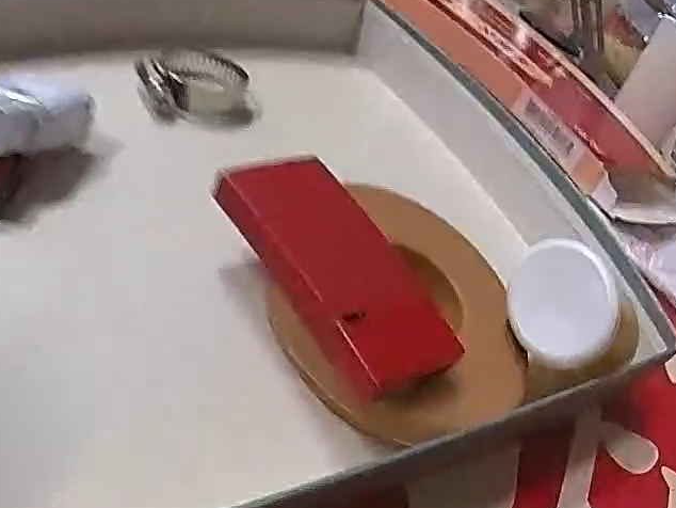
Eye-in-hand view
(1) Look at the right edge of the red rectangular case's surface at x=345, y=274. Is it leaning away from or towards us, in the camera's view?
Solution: away from us
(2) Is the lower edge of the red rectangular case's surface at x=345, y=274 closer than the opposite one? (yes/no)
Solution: yes
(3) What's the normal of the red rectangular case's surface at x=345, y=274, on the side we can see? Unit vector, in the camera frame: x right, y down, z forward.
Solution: [0.38, -0.66, -0.65]
